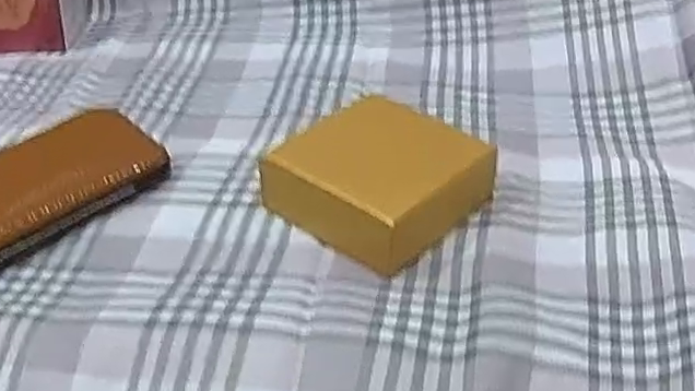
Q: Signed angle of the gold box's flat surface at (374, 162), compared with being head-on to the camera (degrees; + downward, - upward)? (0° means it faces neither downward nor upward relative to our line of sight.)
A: -55
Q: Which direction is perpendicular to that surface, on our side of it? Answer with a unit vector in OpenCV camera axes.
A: (-0.01, -0.80, -0.60)
